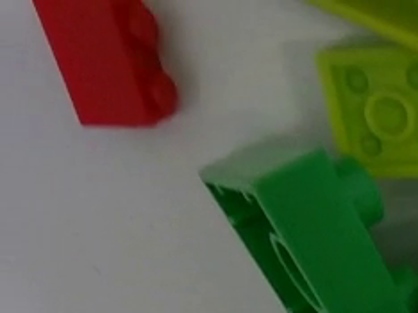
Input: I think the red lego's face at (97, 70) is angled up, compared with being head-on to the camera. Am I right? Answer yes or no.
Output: no
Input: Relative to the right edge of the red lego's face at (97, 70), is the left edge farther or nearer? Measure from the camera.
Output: farther
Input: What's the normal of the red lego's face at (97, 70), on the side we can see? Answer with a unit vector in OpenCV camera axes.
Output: (-0.38, 0.29, -0.88)
